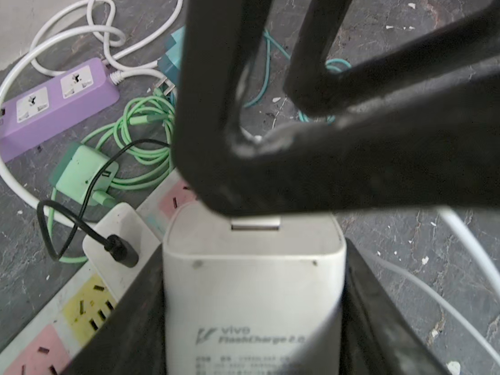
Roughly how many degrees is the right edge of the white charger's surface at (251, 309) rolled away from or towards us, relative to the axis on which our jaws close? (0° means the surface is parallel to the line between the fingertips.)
0 degrees
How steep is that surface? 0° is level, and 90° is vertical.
44 degrees
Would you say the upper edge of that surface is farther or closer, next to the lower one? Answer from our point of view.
closer
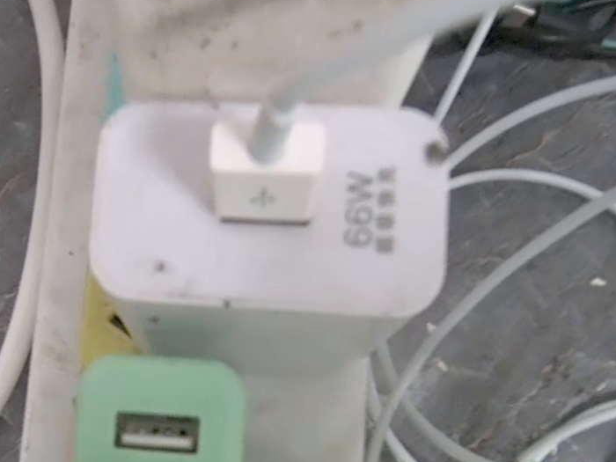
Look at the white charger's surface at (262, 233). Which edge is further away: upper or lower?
upper
